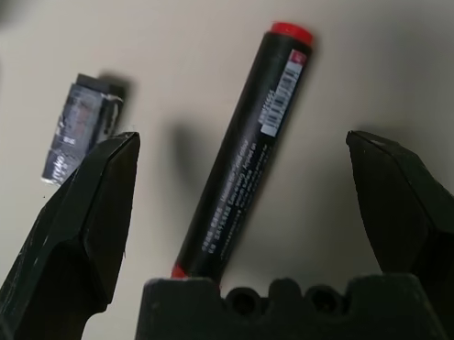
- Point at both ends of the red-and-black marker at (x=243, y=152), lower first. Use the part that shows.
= (x=192, y=285) and (x=292, y=24)
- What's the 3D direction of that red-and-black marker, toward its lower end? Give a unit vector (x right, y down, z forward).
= x=-0.36, y=0.92, z=0.14
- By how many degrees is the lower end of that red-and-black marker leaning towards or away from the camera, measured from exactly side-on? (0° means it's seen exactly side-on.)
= Away by 5°.
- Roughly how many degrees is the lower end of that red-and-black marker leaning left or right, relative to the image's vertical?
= Left by 21°.
